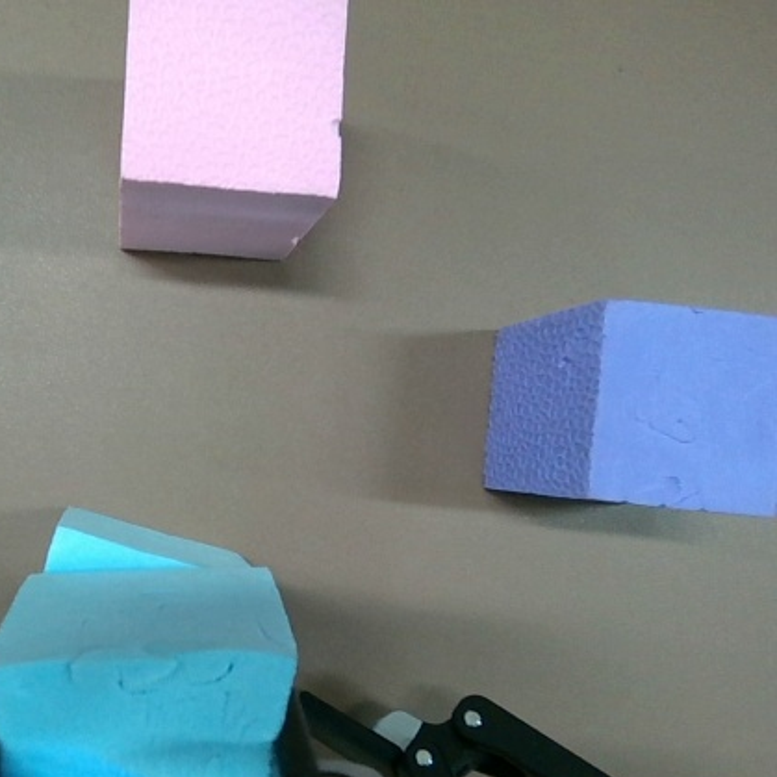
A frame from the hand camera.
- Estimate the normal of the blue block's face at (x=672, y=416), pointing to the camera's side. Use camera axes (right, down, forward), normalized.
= [0.34, -0.08, -0.94]
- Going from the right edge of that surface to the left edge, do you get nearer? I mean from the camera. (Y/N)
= Y
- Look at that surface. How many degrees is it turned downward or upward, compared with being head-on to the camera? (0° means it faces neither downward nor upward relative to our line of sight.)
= 3° up
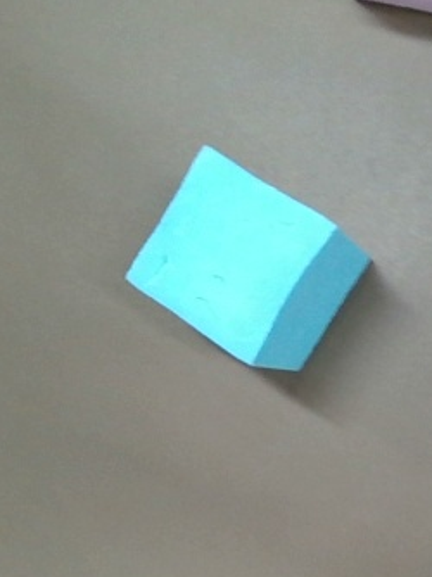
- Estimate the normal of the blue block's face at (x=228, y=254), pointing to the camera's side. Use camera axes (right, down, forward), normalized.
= [-0.42, -0.14, -0.90]
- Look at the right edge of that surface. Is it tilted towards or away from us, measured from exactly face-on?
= towards
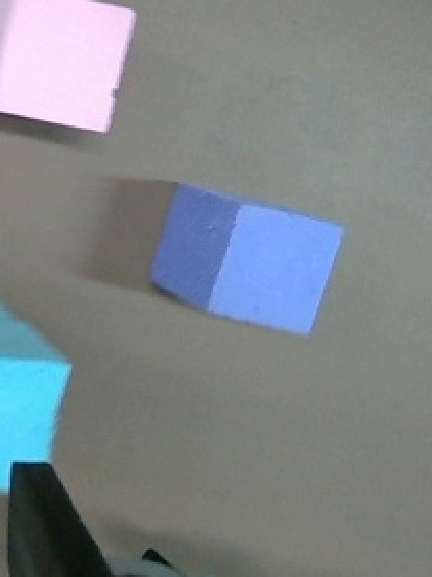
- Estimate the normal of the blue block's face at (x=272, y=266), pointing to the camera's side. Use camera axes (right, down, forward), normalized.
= [0.51, 0.27, -0.82]
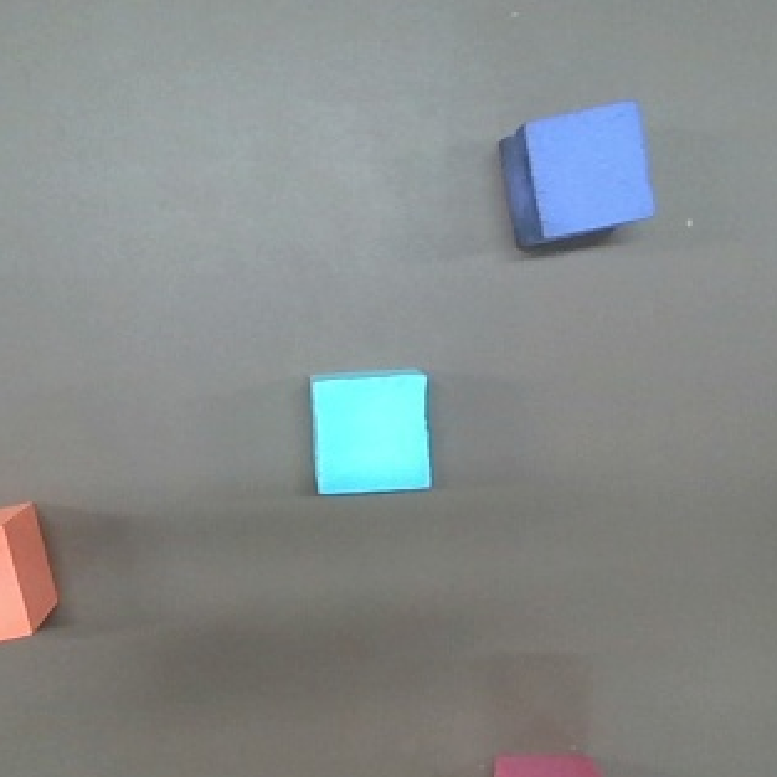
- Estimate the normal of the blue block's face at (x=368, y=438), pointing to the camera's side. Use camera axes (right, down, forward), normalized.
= [0.06, 0.05, -1.00]
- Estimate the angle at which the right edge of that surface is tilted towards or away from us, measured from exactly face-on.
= 2° away
